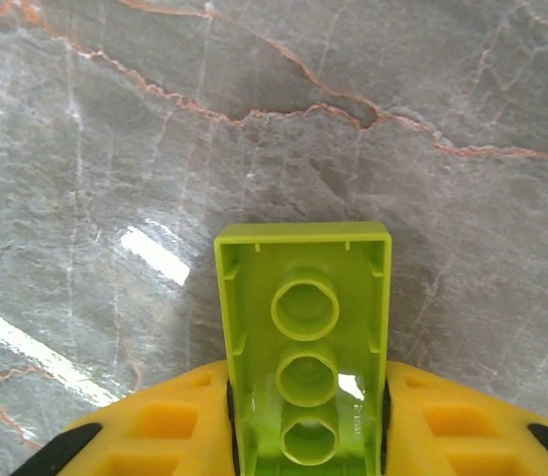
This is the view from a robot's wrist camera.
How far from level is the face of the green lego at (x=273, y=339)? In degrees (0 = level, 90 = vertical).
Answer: 1 degree
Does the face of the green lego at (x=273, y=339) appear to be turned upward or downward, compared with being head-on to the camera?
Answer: Down
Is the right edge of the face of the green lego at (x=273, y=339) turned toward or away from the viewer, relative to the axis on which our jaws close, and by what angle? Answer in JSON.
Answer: {"direction": "toward", "degrees": 1}
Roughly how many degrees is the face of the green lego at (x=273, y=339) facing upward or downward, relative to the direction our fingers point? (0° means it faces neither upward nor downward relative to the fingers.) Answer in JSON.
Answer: {"direction": "up", "degrees": 8}
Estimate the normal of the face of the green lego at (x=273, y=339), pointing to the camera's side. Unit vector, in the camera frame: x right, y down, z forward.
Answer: x=-0.11, y=0.32, z=-0.94
